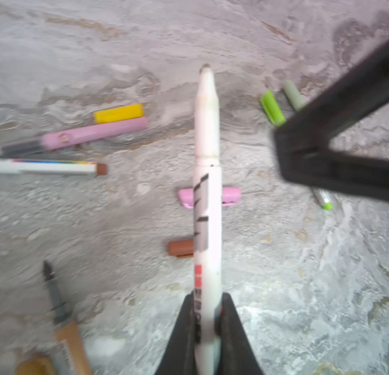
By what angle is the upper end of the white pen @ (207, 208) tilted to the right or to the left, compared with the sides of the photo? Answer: 0 deg
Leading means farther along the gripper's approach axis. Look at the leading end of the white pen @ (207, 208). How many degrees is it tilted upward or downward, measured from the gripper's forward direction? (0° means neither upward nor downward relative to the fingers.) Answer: Up by 65 deg
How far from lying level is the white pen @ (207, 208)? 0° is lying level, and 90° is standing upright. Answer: 15 deg
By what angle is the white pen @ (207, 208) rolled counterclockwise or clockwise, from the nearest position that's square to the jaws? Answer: 0 deg
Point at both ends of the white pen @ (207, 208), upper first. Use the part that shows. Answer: (207, 64) and (208, 374)
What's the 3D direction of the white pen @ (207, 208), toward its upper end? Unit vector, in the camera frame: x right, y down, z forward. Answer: (-0.01, -1.00, -0.04)
